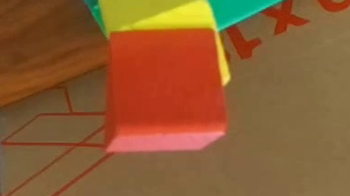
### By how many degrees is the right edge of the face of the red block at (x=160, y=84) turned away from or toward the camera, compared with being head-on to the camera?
Toward by 1 deg.

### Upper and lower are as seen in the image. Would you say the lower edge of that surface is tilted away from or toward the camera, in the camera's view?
Toward.

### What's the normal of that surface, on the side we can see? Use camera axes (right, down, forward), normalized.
(0.00, -0.51, -0.86)

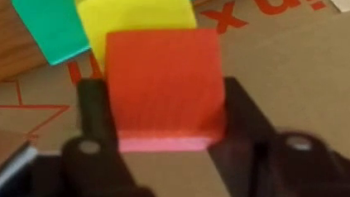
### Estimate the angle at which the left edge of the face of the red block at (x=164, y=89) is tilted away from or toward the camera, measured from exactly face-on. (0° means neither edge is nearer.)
Toward by 5 deg.

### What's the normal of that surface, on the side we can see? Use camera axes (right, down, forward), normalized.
(0.09, -0.32, -0.94)

